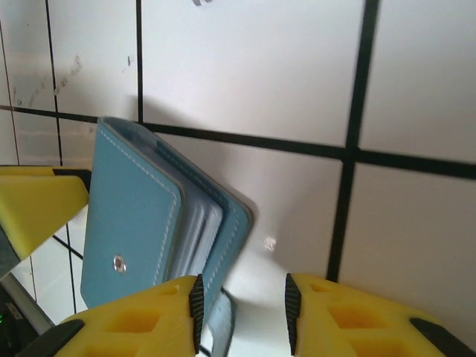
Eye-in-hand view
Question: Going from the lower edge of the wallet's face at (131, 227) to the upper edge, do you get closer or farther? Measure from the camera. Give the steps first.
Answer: Normal (right, down, forward): [-0.64, 0.11, -0.76]
Result: closer

